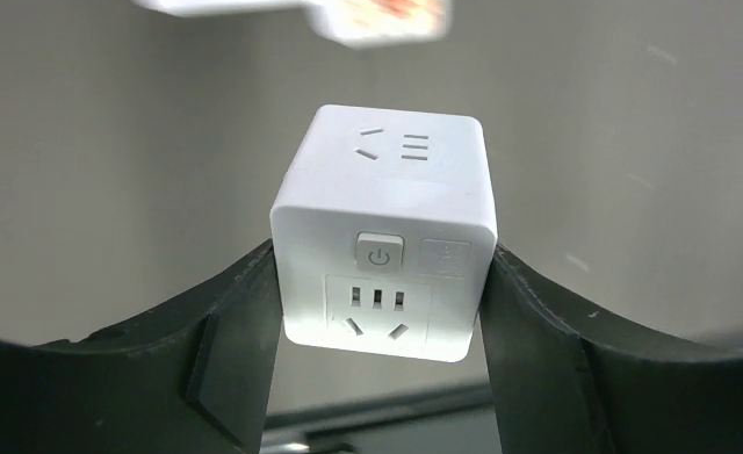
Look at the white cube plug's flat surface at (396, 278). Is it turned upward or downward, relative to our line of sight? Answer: Down.
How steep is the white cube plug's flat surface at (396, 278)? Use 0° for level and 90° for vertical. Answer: 22°.
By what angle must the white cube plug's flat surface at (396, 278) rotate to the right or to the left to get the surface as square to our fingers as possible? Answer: Turn it 5° right.
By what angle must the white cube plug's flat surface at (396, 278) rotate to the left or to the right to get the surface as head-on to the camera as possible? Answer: Turn it 5° right.
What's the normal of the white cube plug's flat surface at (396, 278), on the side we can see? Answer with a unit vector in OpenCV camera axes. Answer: [-0.11, 0.58, -0.81]
